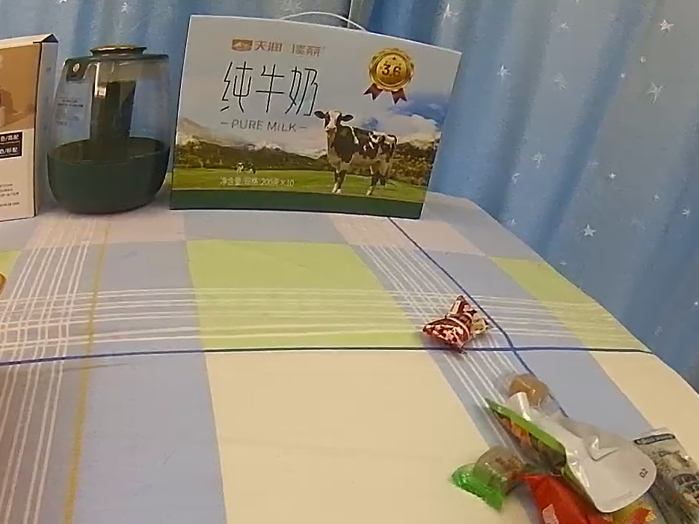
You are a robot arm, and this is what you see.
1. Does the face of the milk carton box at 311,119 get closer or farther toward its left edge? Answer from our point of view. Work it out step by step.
Normal (right, down, forward): [0.29, 0.37, -0.88]
Result: Closer
